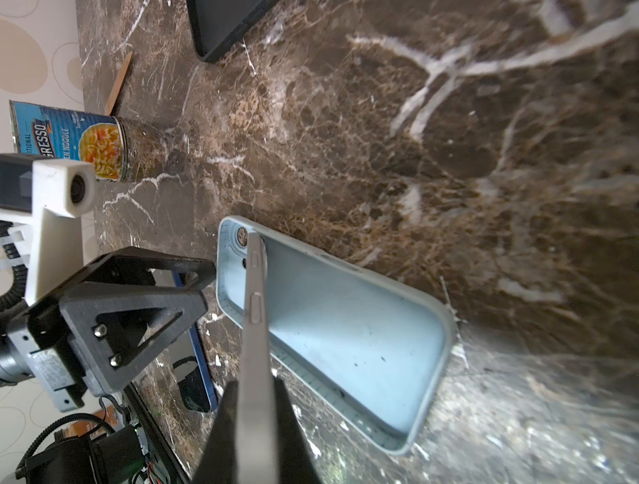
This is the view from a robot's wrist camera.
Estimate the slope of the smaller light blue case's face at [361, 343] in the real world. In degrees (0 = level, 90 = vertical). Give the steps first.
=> Normal (right, down, forward): x=-0.55, y=0.12, z=-0.82
Up: x=-0.57, y=0.13, z=-0.81
Result: 1°
